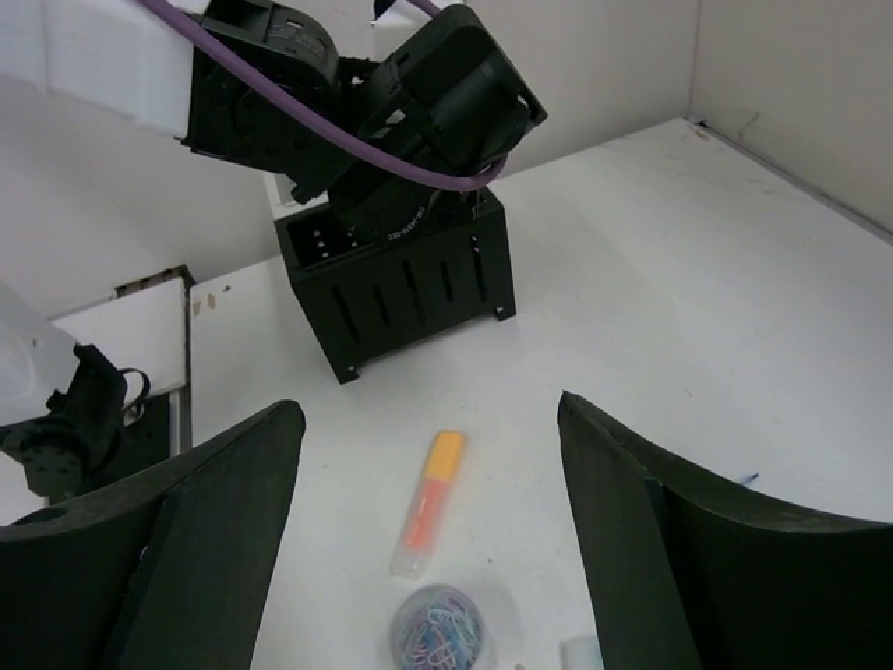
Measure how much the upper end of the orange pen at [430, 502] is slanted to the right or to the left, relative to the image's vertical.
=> 19° right
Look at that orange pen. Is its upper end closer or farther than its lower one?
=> Farther
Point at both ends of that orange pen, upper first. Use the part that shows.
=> [454, 431] and [404, 578]
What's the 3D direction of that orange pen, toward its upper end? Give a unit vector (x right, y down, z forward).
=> x=0.30, y=-0.78, z=0.54
